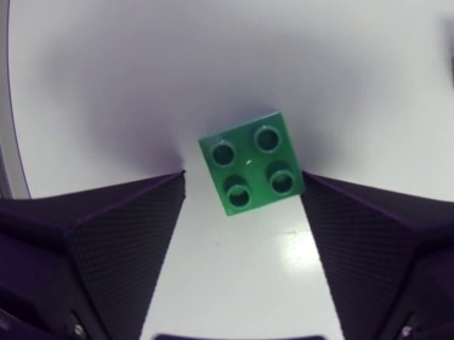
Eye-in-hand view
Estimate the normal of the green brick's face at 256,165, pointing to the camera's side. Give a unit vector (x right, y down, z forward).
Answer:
(-0.10, 0.23, -0.97)
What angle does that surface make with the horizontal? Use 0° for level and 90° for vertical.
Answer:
1°
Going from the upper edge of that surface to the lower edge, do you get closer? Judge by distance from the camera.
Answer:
no
